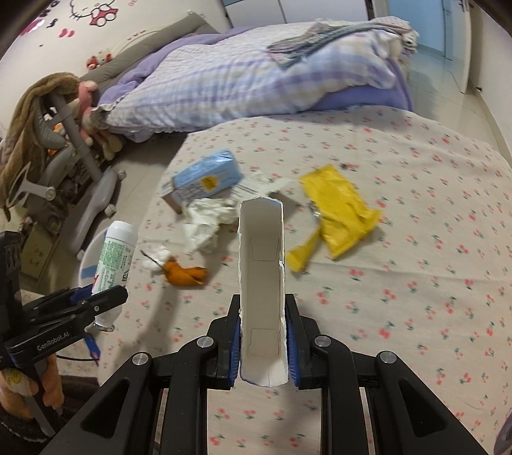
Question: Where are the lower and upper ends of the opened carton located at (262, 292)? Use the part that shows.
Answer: (263, 387) and (261, 196)

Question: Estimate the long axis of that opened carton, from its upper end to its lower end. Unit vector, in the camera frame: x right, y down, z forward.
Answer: (0.00, 0.94, -0.35)

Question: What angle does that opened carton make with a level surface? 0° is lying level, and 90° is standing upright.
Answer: 11 deg

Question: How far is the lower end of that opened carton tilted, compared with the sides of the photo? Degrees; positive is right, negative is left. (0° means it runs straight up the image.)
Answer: 1

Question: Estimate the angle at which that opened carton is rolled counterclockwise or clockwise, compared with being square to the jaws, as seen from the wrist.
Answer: Counterclockwise by 1 deg

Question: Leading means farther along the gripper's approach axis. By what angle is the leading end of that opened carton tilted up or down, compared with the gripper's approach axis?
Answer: Up by 60 deg

